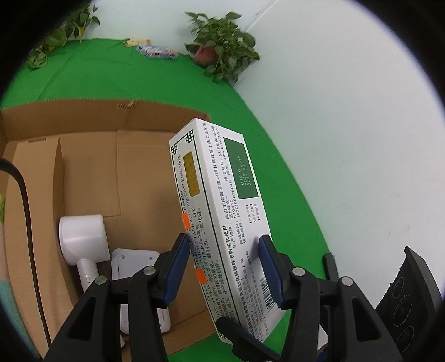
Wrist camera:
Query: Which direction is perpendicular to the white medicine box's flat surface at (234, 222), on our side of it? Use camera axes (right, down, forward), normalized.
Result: [0.67, -0.30, -0.68]
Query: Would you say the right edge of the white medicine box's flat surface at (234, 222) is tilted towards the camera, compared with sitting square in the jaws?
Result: no
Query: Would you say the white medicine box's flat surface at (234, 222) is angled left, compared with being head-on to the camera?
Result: no
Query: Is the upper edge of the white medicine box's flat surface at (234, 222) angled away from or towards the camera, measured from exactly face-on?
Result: away
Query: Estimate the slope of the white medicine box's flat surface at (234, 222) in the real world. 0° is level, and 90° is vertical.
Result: 15 degrees
